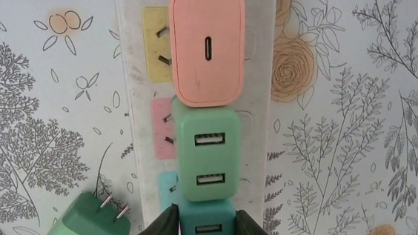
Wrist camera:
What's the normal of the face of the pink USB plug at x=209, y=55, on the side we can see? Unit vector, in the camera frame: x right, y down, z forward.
x=0.13, y=0.24, z=-0.96

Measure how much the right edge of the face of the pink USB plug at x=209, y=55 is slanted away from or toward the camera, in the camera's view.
7 degrees away from the camera

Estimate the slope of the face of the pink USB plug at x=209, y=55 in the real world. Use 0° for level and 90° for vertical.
2 degrees

